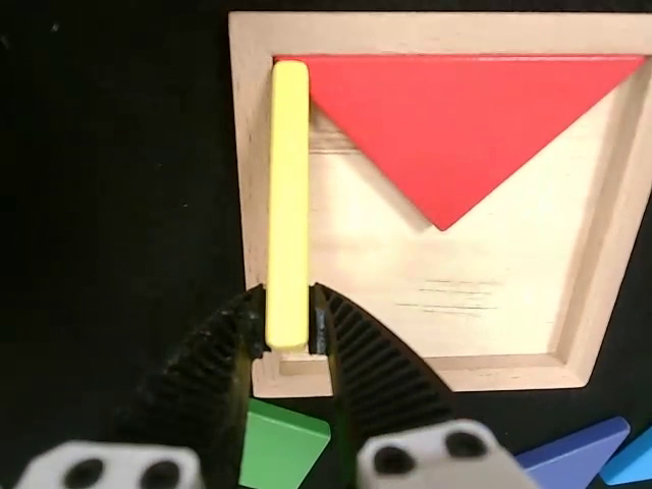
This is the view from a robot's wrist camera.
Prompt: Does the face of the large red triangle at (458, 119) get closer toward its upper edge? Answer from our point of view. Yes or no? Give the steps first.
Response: Normal (right, down, forward): x=0.09, y=0.41, z=-0.91
Result: Yes.

